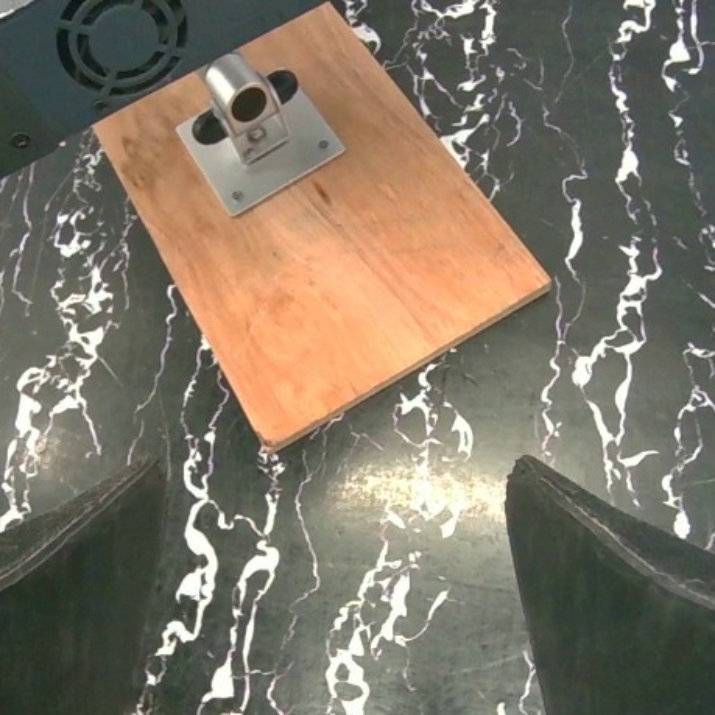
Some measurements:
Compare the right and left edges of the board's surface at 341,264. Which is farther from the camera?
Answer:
left
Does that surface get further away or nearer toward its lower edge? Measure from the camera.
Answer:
nearer
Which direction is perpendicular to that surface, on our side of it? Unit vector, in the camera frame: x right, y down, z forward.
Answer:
x=-0.12, y=-0.34, z=-0.93
